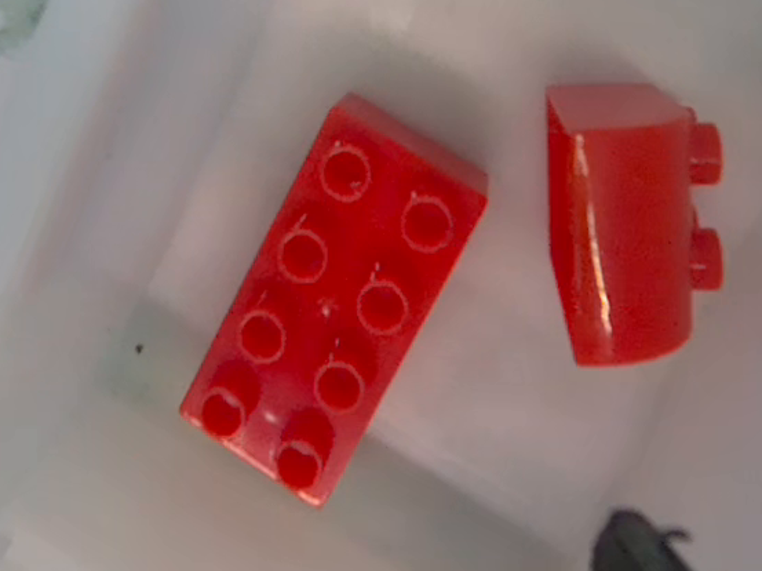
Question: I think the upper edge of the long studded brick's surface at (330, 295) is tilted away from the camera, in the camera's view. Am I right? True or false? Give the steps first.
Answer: Normal (right, down, forward): (-0.10, 0.29, -0.95)
Result: False

